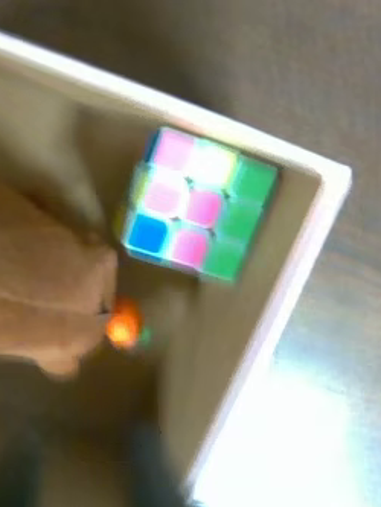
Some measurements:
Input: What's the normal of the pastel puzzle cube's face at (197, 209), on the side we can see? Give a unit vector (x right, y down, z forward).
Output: (0.24, 0.27, -0.93)
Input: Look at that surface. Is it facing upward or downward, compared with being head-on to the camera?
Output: downward
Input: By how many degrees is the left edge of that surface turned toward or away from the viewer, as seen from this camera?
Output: toward the viewer by 15°
